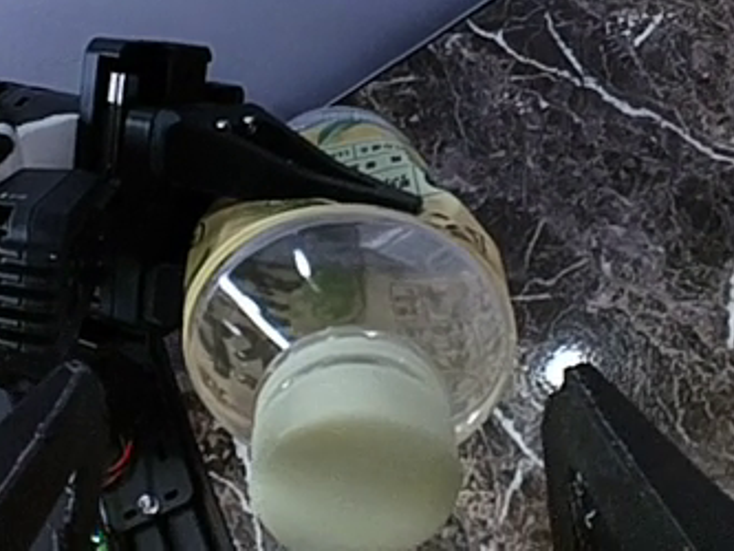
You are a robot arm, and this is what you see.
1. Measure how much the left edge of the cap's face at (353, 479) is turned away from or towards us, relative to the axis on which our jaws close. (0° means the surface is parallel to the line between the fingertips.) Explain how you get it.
Normal (right, down, forward): x=0.03, y=0.26, z=-0.96
Line between the fingertips: x=1.00, y=-0.01, z=0.04
Result: 1° away from us
